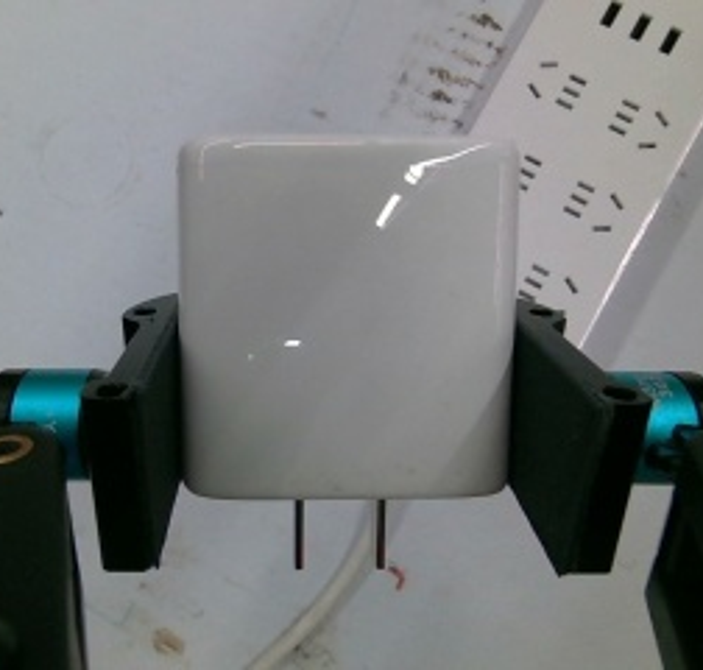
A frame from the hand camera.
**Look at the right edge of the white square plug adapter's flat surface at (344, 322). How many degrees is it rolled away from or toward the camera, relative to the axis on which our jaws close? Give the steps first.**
Normal (right, down, forward): [0.10, 0.12, -0.99]
Line between the fingertips: [0.99, 0.00, 0.11]
Result: Toward by 1 degree.

